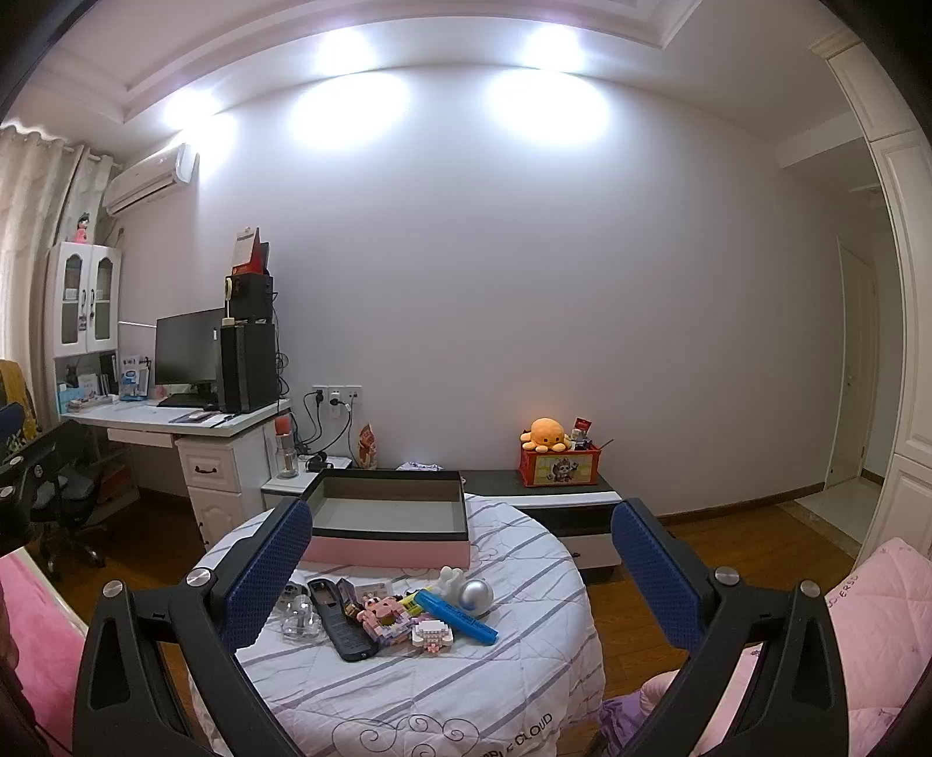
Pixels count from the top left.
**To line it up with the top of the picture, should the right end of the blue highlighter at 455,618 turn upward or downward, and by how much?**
Turn it 31° up

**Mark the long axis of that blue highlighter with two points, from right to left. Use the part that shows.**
496,641 and 416,593

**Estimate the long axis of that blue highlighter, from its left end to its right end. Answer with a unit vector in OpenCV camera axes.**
[0.85, 0.43, -0.32]

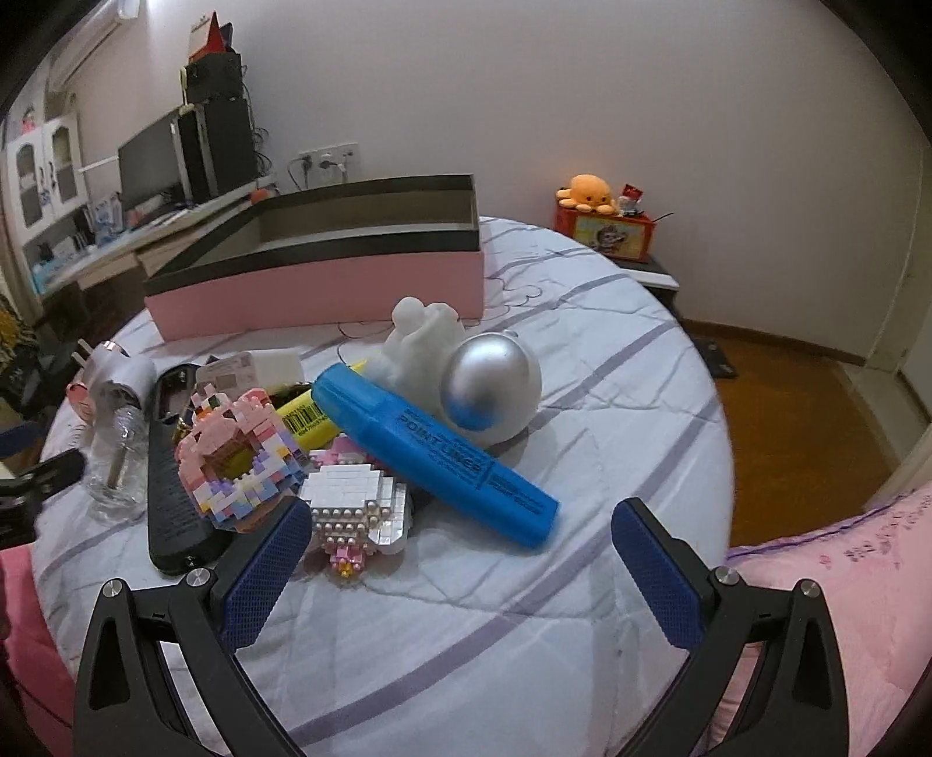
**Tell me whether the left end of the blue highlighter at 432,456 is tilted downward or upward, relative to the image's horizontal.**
Up

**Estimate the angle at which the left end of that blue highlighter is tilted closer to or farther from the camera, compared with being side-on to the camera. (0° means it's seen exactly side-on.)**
3° farther

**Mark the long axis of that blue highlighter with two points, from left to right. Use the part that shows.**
316,378 and 552,529

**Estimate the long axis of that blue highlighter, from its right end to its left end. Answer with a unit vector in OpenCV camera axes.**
[-0.85, -0.52, 0.09]

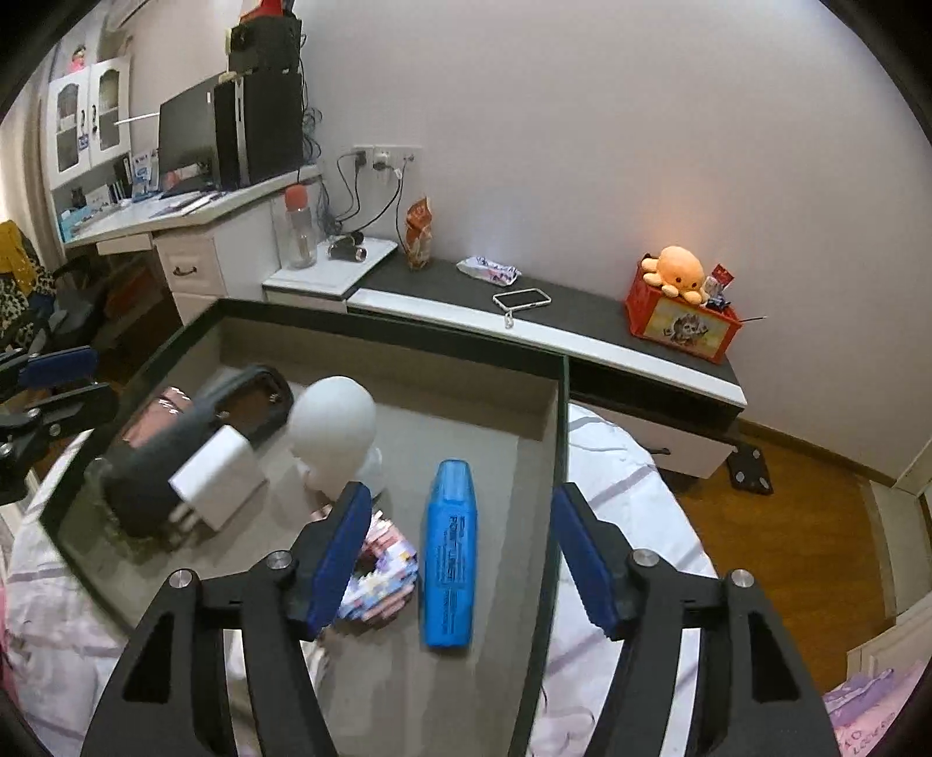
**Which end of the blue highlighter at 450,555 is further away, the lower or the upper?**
Upper

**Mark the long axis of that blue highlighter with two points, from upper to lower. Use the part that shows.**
458,459 and 442,650

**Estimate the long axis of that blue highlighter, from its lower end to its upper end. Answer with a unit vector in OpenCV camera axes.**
[0.05, -0.72, 0.70]

